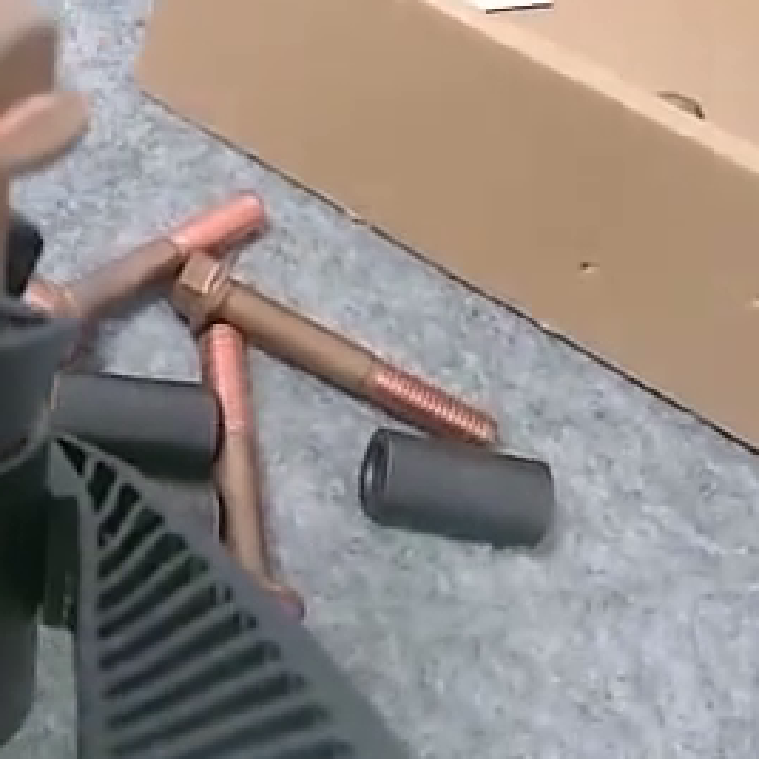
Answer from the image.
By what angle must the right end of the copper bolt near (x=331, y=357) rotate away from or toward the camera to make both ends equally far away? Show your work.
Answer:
Ends: right (x=495, y=443); left (x=178, y=277)
Axis, left to right (right, down, forward): [0.87, 0.46, 0.18]
Result: Turn it 9° toward the camera
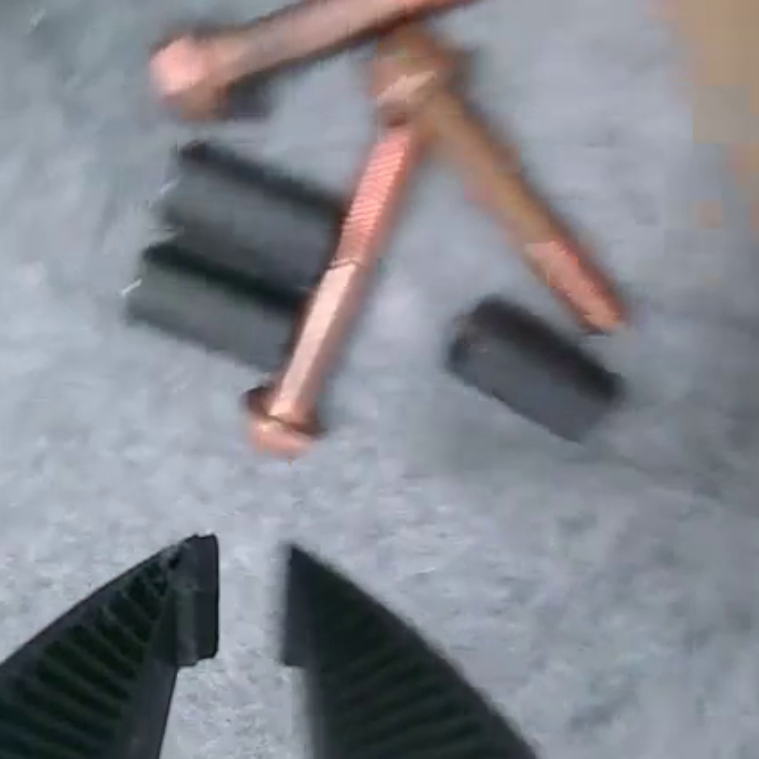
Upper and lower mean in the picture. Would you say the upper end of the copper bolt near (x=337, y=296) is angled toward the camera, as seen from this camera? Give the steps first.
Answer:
Ends: upper (x=408, y=126); lower (x=271, y=453)
Axis, lower to upper (right, down, forward): [0.40, -0.88, -0.25]
Result: Yes
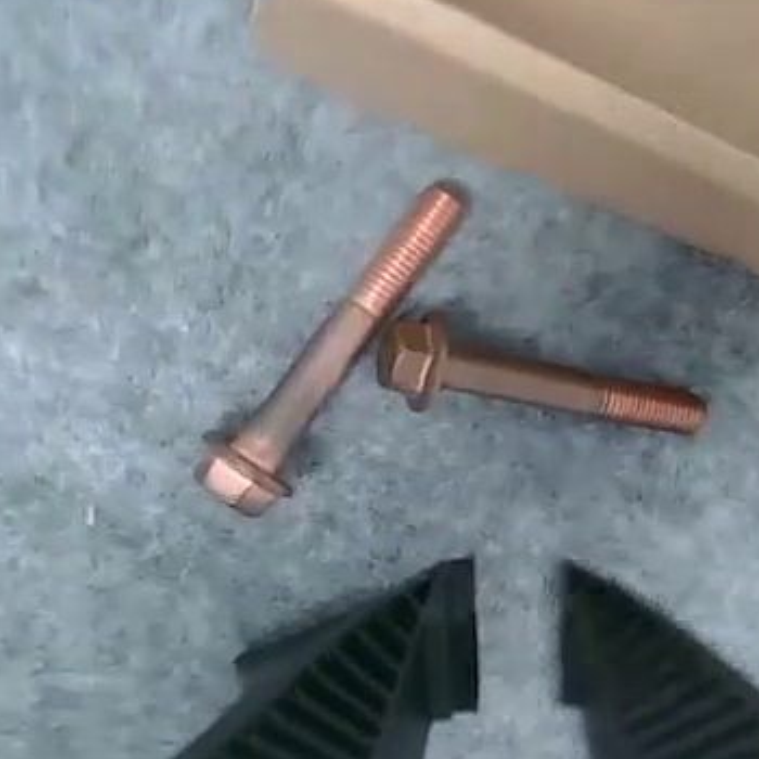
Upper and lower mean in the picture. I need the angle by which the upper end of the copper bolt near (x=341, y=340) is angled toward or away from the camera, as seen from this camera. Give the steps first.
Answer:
Ends: upper (x=457, y=184); lower (x=222, y=500)
Axis, lower to upper (right, down, forward): [0.59, -0.81, 0.07]
Result: 5° away from the camera
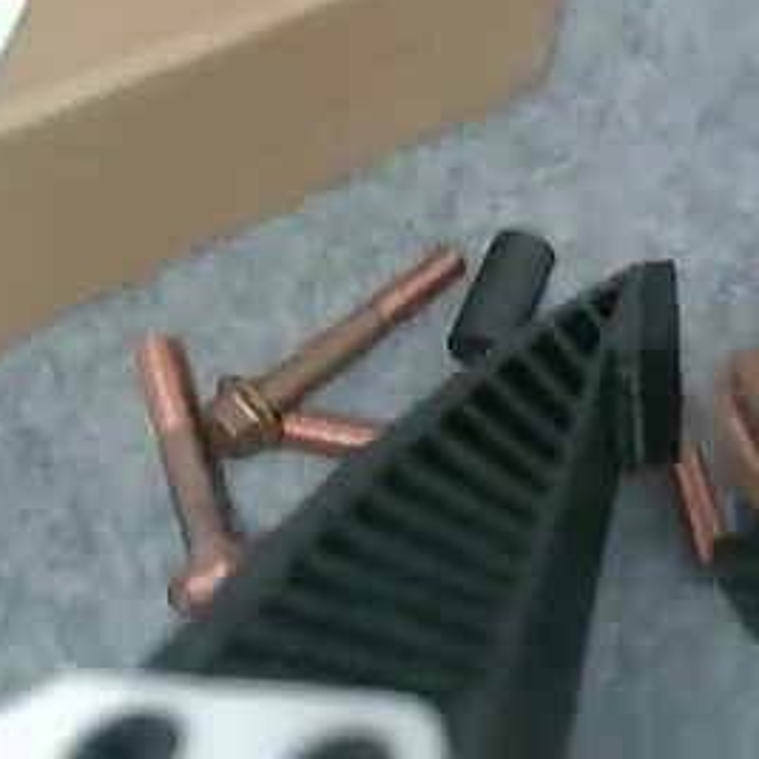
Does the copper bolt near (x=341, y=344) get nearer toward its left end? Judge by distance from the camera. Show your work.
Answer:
Ends: left (x=212, y=439); right (x=460, y=256)
Axis, right to left (right, down, forward): [-0.71, 0.55, -0.44]
Result: Yes
